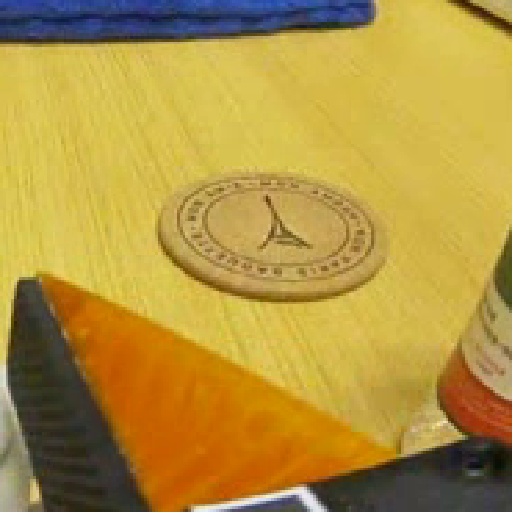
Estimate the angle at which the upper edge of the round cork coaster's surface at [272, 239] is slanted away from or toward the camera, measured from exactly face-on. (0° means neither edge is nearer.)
away by 54 deg
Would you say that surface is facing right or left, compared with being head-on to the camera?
right
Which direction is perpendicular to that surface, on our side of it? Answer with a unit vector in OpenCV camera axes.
[0.18, -0.78, -0.60]
